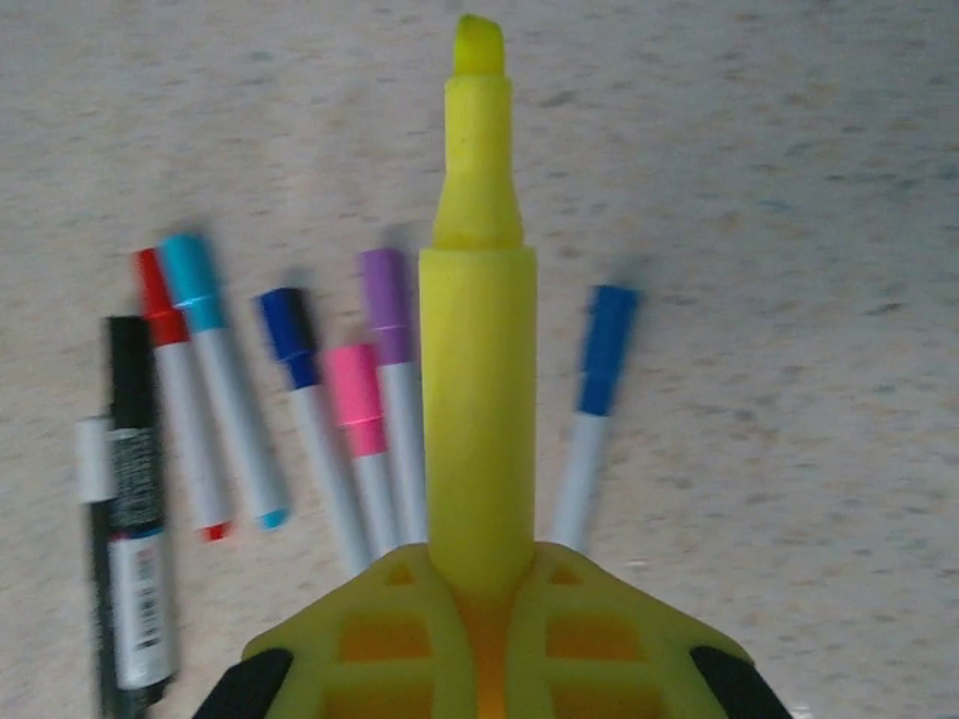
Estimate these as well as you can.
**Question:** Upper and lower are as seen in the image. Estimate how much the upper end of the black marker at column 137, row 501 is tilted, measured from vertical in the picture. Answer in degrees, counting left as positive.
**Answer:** 2

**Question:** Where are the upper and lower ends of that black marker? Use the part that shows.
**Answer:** column 131, row 316 and column 146, row 704

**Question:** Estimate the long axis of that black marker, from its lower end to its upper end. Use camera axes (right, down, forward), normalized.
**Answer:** x=-0.02, y=-1.00, z=-0.02

